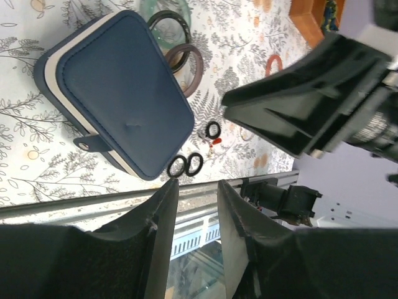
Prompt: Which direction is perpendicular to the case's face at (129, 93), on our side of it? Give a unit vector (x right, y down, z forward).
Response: x=0.75, y=0.20, z=-0.63

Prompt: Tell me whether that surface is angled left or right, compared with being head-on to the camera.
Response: Right

